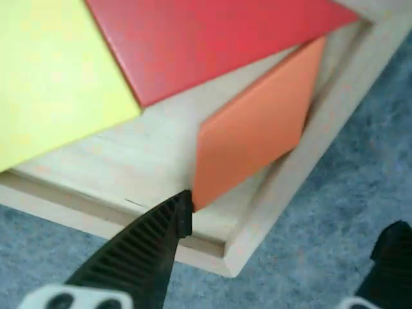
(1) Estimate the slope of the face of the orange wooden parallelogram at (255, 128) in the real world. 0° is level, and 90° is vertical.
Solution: 1°
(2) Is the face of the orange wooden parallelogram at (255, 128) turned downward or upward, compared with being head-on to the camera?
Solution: downward
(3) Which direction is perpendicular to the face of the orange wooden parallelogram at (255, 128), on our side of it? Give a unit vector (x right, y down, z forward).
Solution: (-0.03, 0.47, -0.88)
